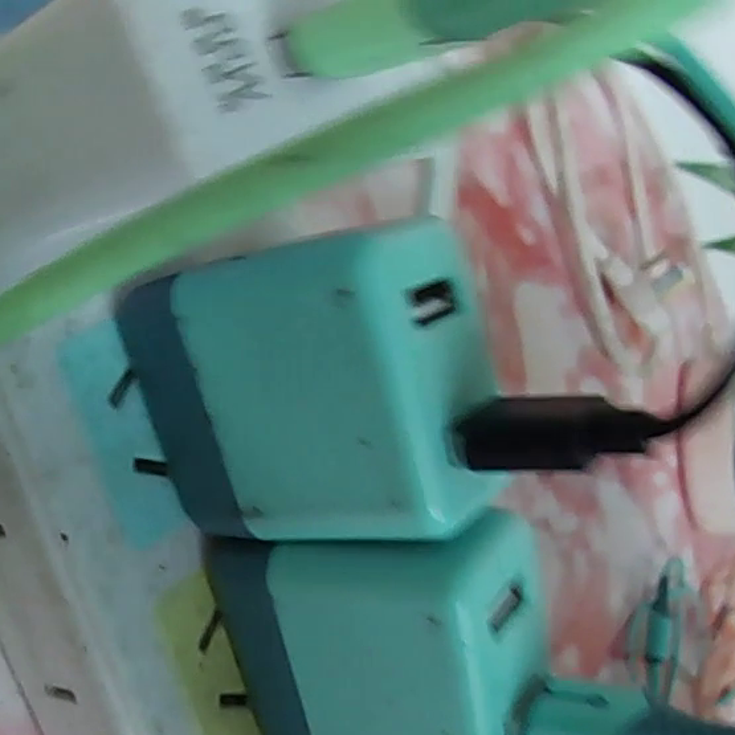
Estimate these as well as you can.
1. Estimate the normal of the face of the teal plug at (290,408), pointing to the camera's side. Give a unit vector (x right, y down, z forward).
(-0.49, 0.27, -0.83)
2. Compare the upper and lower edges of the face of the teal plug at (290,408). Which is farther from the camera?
the lower edge
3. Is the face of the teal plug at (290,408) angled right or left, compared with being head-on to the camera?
left
